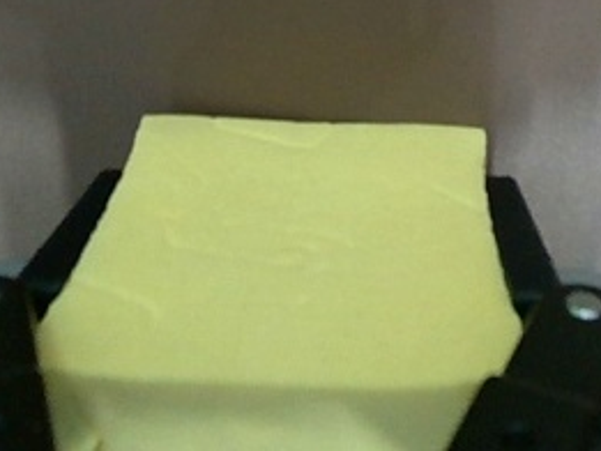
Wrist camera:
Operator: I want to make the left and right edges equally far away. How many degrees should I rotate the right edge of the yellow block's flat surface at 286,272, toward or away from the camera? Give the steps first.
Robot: Normal (right, down, forward): [0.00, -0.77, -0.63]
Result: Turn it 1° away from the camera.
